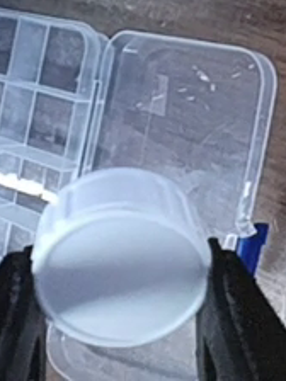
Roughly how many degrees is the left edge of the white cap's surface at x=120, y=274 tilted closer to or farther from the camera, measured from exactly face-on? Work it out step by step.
Normal (right, down, forward): x=0.06, y=0.45, z=-0.89
Result: 1 deg closer

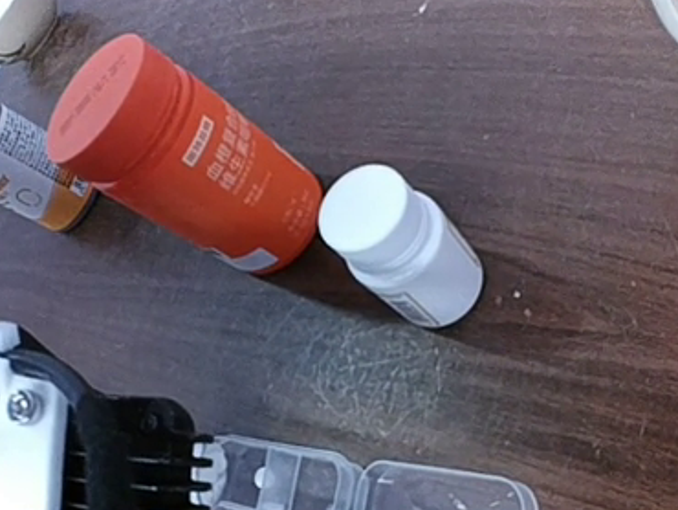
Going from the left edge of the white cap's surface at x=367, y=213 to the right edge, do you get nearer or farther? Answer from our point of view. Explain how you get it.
Normal (right, down, forward): x=-0.51, y=-0.37, z=-0.78
Result: Nearer

